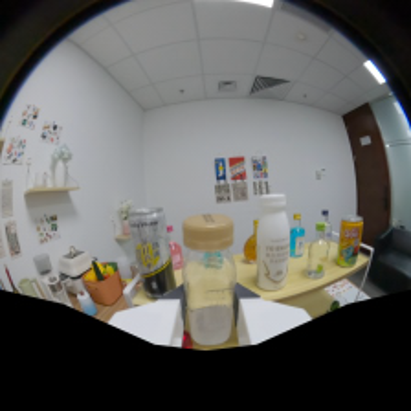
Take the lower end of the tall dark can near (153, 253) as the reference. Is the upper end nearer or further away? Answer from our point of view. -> nearer
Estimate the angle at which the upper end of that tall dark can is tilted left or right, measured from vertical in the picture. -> left by 12 deg
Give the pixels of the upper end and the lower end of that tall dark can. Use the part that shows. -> (145, 208) and (164, 297)
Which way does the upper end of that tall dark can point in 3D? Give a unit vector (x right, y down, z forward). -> [-0.10, -0.99, -0.10]
